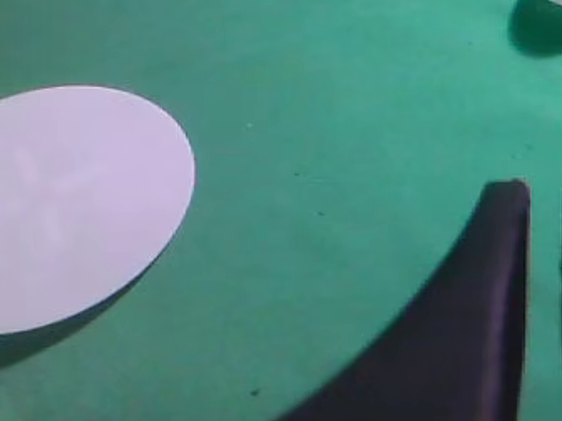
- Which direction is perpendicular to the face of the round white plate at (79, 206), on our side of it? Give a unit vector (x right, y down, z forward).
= [-0.17, -0.53, -0.83]
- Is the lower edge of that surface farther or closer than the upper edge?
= Closer
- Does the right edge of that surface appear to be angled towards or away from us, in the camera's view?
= Towards
